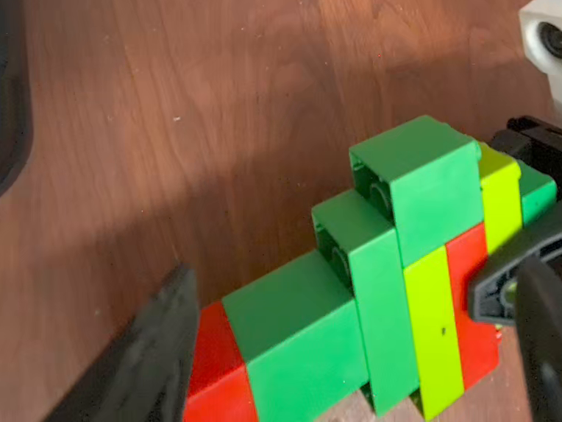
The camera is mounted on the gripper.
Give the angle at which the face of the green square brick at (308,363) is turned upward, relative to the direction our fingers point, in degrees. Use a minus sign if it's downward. 21
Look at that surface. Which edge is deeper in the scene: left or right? the right edge
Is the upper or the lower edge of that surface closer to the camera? the upper edge
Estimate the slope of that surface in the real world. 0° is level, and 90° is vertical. 21°
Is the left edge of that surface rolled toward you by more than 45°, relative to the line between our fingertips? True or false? false
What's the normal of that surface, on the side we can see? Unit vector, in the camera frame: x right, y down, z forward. (0.35, 0.42, -0.84)
